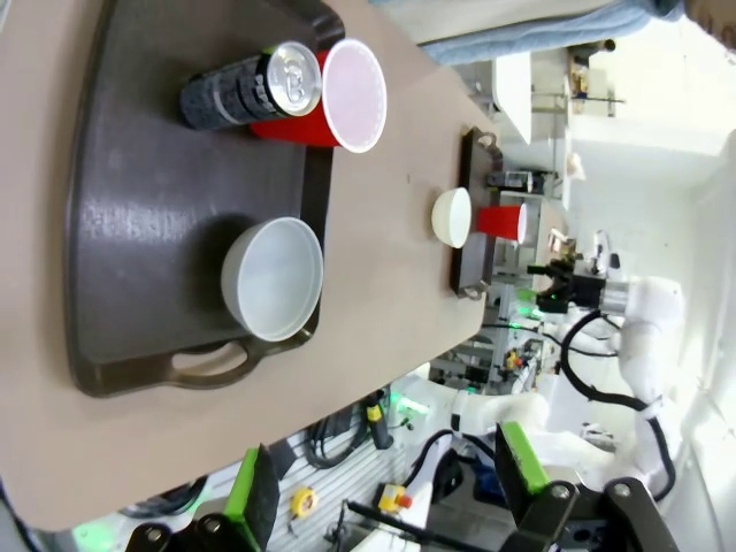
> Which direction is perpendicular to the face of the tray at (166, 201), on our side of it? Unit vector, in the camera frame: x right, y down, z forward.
(0.86, 0.14, -0.50)
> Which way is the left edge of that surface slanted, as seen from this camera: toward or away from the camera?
toward the camera
